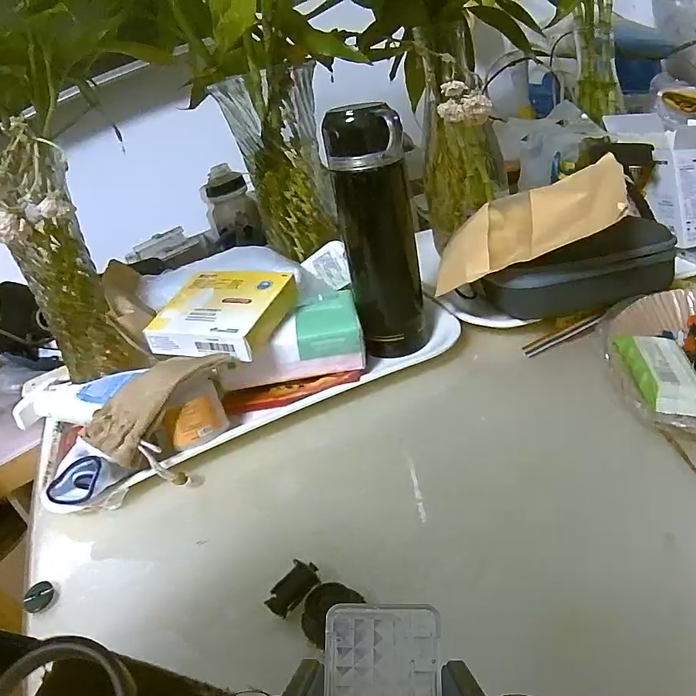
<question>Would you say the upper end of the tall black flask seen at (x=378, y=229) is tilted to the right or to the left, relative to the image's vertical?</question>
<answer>left</answer>
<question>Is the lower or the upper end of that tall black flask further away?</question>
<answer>lower</answer>
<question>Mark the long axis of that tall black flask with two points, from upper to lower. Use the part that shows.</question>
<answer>(x=352, y=104) and (x=402, y=356)</answer>
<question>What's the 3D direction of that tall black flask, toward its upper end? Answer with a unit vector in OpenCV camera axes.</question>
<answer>[-0.21, -0.86, -0.47]</answer>
